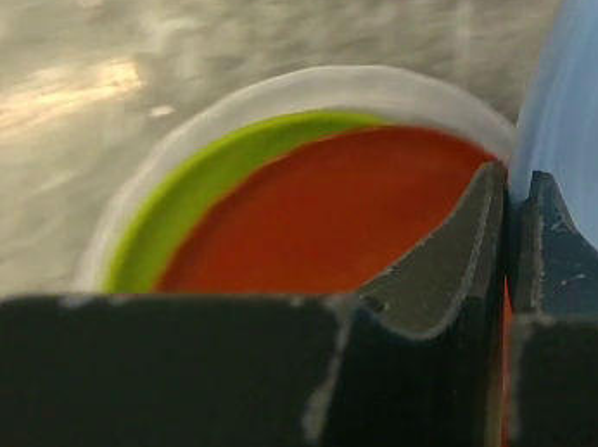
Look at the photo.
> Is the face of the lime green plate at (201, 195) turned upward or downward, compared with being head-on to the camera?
Down
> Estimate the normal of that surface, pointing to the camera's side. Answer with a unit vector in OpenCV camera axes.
(0.18, 0.26, -0.95)
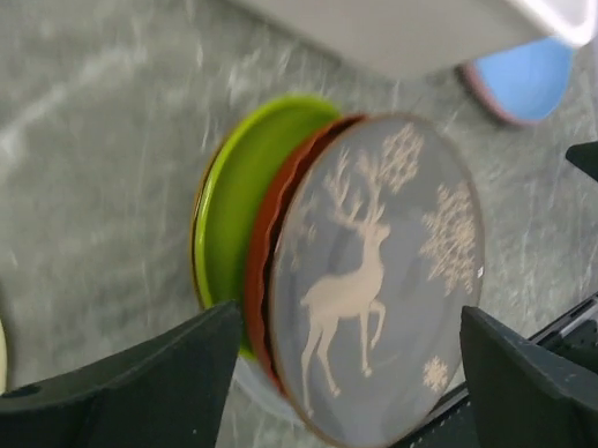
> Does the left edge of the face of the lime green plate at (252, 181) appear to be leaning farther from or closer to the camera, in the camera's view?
Closer
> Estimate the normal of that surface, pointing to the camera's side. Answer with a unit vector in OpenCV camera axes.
(0.72, 0.04, -0.69)
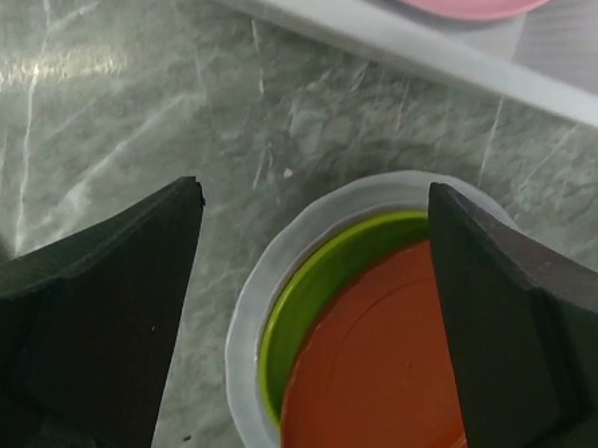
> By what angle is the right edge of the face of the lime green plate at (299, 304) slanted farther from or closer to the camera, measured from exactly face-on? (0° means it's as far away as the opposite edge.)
22° farther
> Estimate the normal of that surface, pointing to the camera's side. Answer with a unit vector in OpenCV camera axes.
(0.33, 0.34, -0.88)
